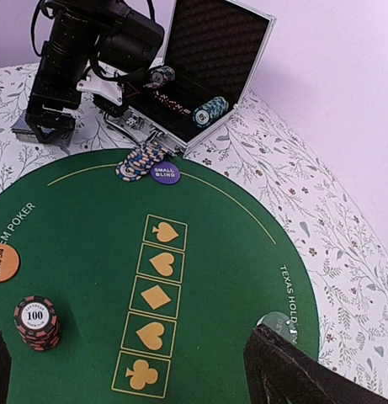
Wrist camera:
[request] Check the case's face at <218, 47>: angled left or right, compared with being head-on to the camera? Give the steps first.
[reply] Normal (right, down, forward): x=-0.56, y=0.58, z=-0.59
Result: Left
